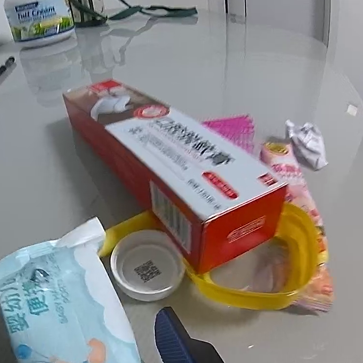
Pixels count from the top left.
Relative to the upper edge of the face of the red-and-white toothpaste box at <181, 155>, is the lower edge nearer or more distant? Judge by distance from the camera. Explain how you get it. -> Normal (right, down, forward): (-0.03, -0.80, -0.60)
Result: nearer
